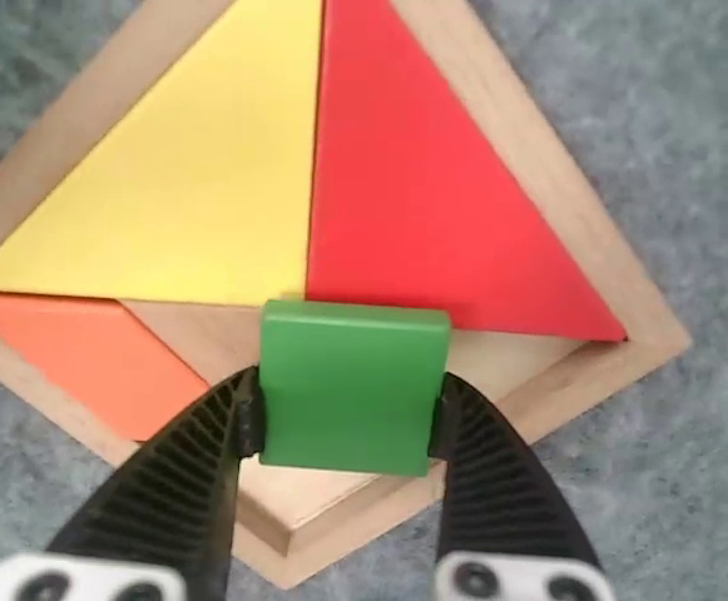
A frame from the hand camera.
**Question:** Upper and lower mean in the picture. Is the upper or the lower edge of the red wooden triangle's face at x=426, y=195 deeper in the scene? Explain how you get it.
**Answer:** Normal (right, down, forward): [0.02, 0.45, -0.89]
Result: Lower

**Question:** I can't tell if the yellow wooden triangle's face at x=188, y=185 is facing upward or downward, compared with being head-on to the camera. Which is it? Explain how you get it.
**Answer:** Normal (right, down, forward): [0.06, 0.45, -0.89]
Result: Down

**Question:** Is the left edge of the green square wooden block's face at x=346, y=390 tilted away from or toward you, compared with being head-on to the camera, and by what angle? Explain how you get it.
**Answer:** Normal (right, down, forward): [0.03, 0.40, -0.91]
Result: 0 degrees

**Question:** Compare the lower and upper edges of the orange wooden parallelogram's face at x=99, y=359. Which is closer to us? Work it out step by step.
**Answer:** Normal (right, down, forward): [0.09, 0.42, -0.90]
Result: Upper

